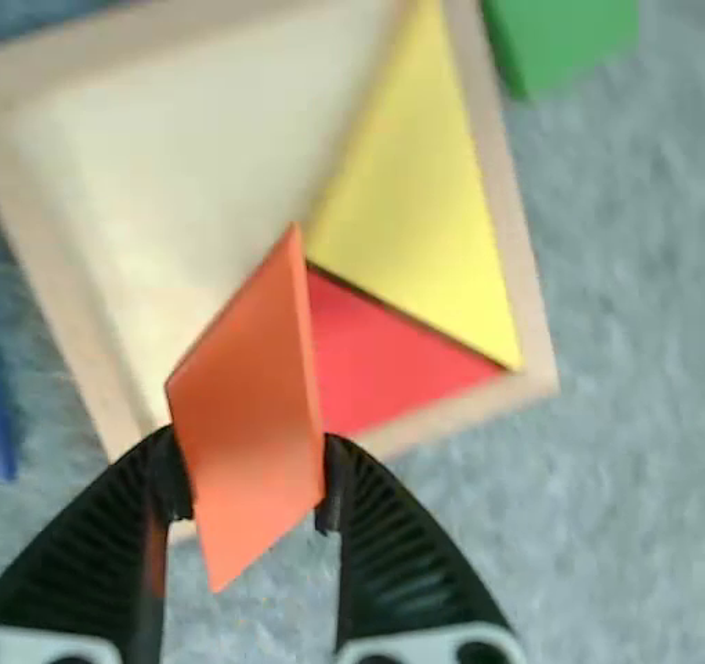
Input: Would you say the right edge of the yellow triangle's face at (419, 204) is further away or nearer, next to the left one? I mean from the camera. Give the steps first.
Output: Normal (right, down, forward): [0.32, 0.20, -0.92]
Result: further away
